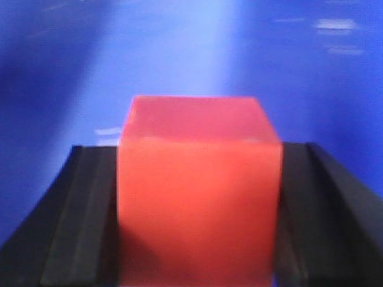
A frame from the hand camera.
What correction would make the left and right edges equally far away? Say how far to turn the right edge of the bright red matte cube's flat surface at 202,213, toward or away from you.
Turn it 5 degrees toward me.

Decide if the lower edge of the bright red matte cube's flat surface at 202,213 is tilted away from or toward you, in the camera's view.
Away.

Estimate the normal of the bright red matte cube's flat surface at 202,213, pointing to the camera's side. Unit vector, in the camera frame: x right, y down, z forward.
(0.05, 0.40, -0.91)

